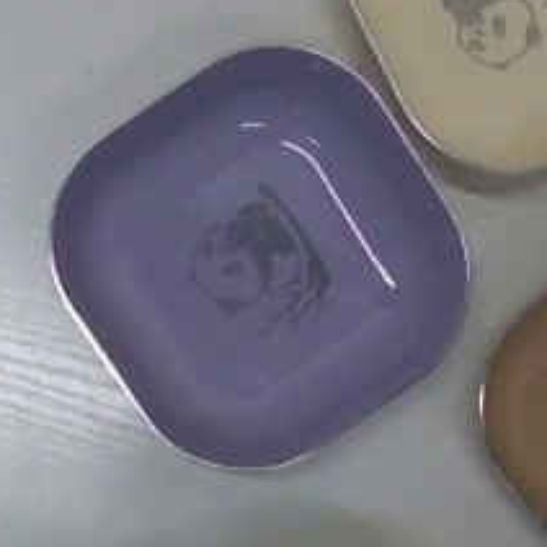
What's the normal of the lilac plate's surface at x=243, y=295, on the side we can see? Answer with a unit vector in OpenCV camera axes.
x=0.12, y=-0.16, z=-0.98

